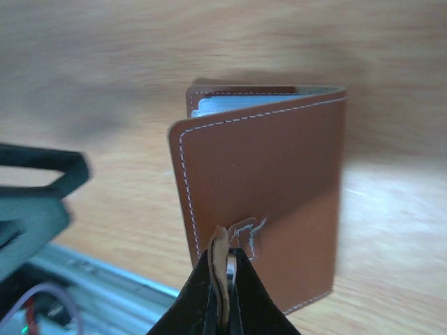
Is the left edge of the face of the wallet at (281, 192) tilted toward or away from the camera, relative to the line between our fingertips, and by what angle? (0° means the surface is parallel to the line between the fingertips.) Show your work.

Normal (right, down, forward): (0.45, 0.23, -0.86)
Line between the fingertips: (1.00, 0.00, 0.00)
Result: Toward by 27°

